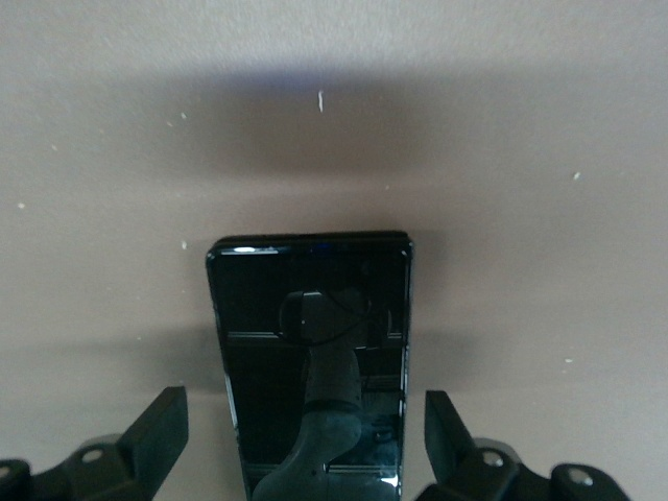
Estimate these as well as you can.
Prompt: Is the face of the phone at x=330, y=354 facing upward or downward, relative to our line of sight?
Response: downward

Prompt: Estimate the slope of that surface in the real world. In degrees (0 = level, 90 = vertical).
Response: 6 deg

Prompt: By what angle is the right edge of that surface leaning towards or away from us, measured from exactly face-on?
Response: 0 deg

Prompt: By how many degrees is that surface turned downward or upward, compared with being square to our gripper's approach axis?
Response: 12 deg downward

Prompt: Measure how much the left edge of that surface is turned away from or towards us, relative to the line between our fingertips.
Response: 0 deg

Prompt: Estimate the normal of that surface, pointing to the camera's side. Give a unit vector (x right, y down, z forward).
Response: [0.00, 0.31, -0.95]

